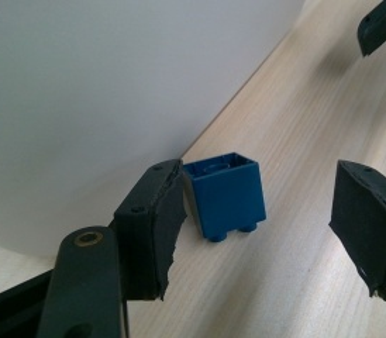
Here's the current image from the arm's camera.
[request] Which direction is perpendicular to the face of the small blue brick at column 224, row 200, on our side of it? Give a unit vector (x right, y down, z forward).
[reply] [0.12, 0.23, -0.97]
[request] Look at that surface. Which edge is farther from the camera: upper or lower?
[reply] The lower edge
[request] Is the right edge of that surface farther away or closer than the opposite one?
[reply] Farther away
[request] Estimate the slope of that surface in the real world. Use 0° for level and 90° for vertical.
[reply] 42°
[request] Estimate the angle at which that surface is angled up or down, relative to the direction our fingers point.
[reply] Up by 4°
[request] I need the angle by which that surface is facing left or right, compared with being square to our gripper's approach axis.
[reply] Right by 14°
